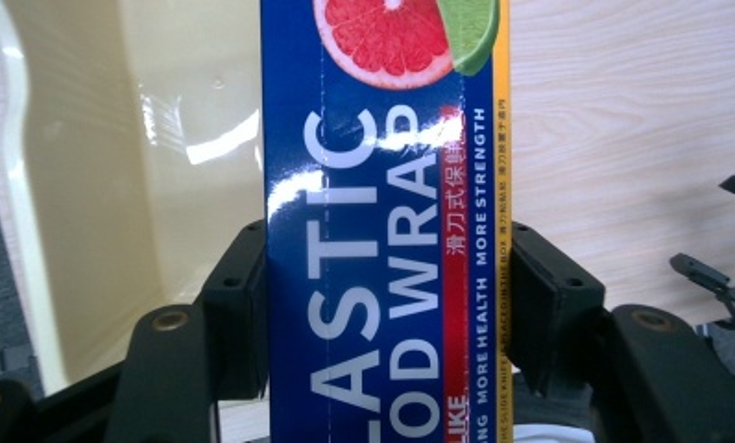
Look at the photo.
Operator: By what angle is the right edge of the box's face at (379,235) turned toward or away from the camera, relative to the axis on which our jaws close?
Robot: 1 degree away from the camera
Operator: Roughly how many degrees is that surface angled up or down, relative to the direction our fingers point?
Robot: 16 degrees up
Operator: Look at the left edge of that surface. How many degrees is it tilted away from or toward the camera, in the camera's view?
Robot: 6 degrees toward the camera
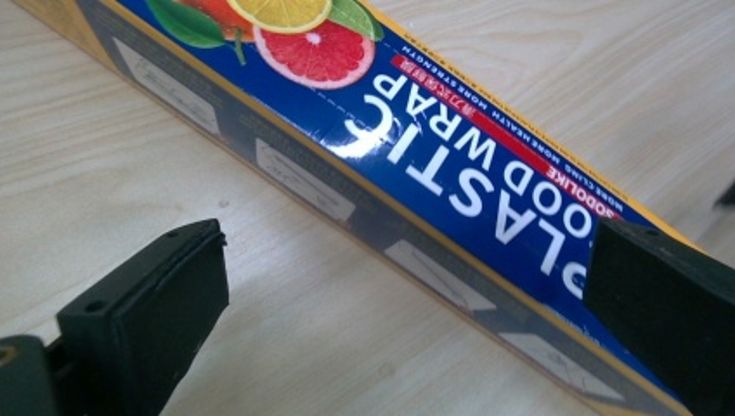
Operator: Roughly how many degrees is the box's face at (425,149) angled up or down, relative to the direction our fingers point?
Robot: 34 degrees up
